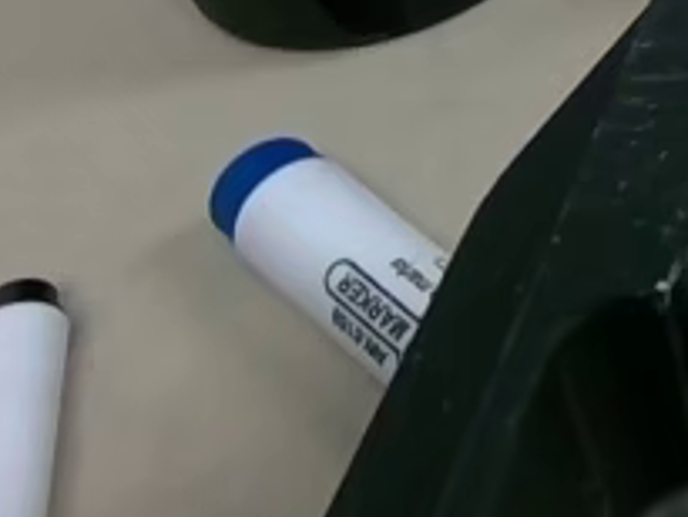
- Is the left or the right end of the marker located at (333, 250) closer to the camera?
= right
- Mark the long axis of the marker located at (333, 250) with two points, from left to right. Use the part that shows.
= (236, 160) and (429, 338)
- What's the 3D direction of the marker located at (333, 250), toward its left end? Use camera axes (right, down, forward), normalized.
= [-0.55, -0.54, 0.64]
